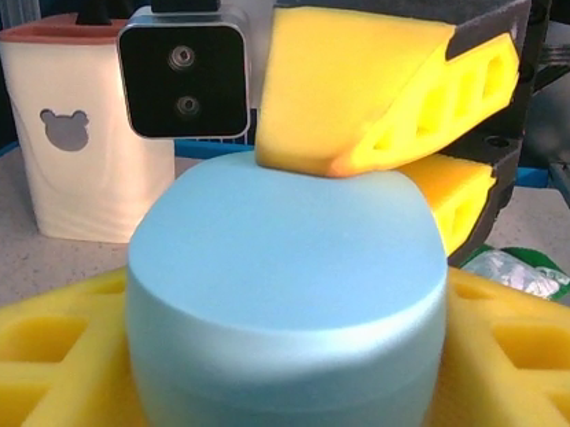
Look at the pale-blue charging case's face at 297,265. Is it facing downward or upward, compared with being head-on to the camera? Up.
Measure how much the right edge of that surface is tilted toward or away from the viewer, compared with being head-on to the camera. 3° away.
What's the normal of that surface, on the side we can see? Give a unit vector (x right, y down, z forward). x=0.02, y=-0.86, z=-0.50
